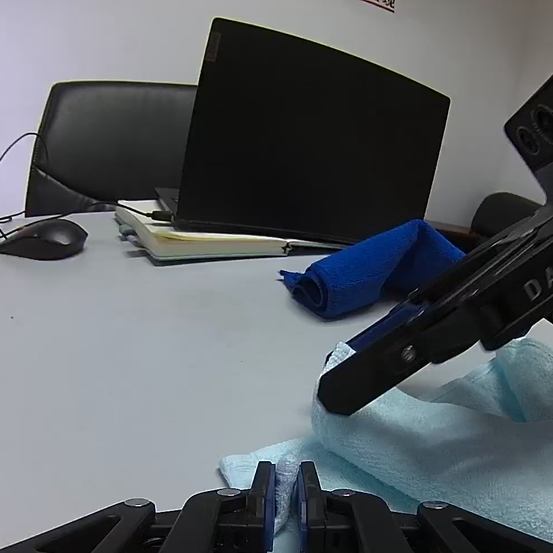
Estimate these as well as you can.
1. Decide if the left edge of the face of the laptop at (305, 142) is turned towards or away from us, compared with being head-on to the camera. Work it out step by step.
Normal (right, down, forward): x=0.38, y=0.32, z=-0.87
Result: towards
